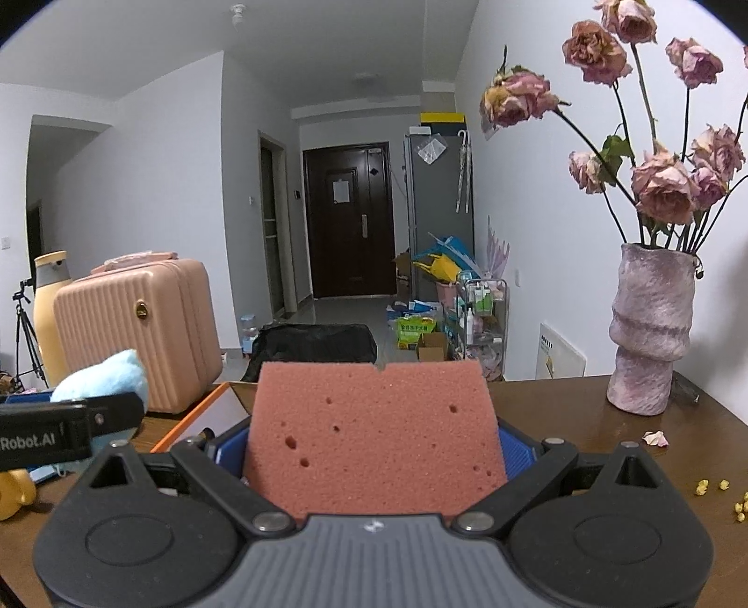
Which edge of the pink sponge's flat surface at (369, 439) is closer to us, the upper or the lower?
lower
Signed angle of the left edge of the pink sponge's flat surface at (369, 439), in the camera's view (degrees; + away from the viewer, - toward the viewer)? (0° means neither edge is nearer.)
-3
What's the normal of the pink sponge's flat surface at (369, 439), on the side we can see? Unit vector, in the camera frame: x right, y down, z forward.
(0.06, -0.73, -0.68)
